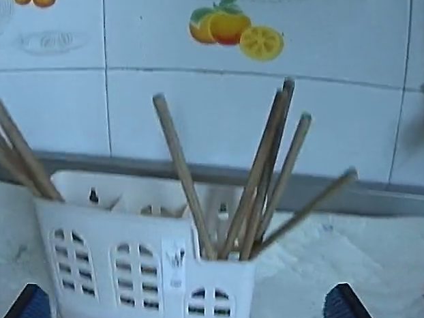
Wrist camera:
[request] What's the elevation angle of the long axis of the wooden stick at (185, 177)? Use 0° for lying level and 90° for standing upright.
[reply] 71°
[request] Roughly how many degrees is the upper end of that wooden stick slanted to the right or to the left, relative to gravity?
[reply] left by 15°
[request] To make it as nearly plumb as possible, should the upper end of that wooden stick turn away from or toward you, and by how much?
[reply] turn it away from me by 12°
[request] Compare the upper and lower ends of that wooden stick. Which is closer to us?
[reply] upper
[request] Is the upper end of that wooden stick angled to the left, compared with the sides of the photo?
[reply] yes
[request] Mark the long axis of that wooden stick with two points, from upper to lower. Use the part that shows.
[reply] (156, 94) and (213, 259)
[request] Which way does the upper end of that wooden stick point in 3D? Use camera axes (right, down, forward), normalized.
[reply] (-0.23, -0.80, -0.56)
